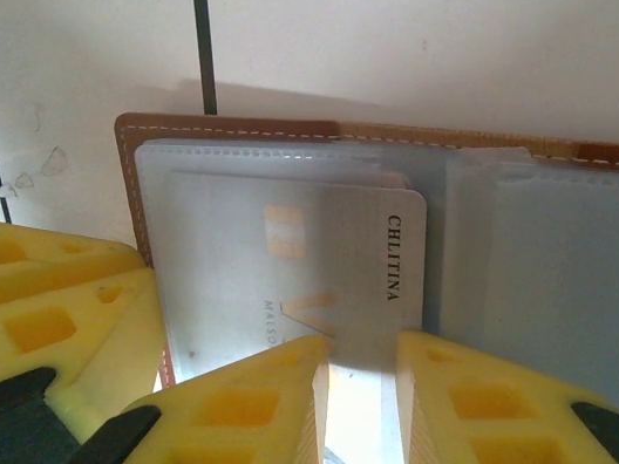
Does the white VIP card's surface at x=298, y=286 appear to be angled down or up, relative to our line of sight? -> Down.
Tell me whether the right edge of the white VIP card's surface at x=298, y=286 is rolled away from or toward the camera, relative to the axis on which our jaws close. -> Toward.
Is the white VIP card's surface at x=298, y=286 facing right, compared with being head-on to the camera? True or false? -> False.
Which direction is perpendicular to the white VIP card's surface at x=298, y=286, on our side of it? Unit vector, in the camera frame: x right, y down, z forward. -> [-0.39, 0.39, -0.83]
